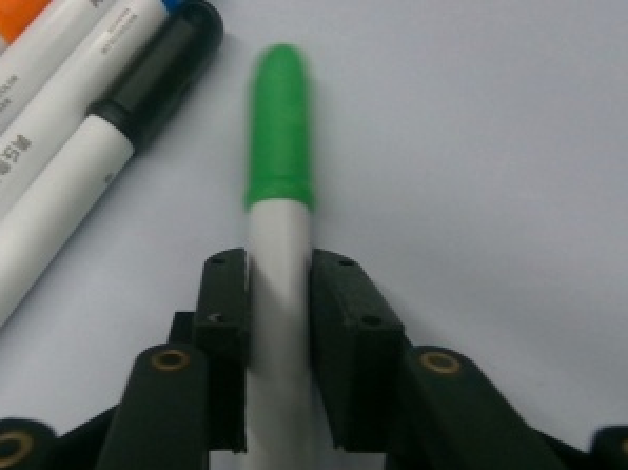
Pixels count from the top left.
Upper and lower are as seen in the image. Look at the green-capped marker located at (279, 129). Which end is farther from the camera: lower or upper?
the upper end
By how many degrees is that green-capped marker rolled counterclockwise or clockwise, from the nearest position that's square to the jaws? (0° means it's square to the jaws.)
clockwise by 3 degrees
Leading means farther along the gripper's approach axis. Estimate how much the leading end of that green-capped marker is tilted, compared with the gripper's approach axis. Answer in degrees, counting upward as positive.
54
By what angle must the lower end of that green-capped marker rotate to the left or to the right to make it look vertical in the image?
turn it to the right by 1 degree
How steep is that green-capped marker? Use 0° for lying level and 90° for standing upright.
0 degrees
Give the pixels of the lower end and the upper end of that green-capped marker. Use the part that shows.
(279, 207) and (280, 45)
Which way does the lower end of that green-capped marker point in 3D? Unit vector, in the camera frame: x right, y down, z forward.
(0.02, 0.94, -0.35)
